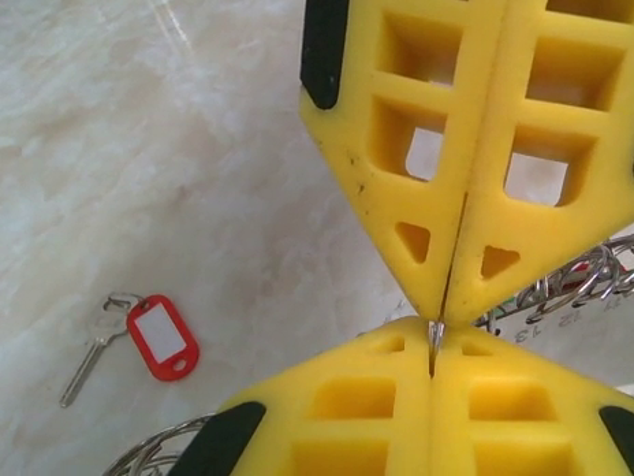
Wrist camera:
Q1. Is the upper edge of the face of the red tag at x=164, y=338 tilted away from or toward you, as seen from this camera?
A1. away from me

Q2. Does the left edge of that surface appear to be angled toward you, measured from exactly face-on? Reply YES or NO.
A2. NO

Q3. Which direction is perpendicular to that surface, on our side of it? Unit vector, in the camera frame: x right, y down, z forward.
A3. (-0.21, -0.54, -0.81)

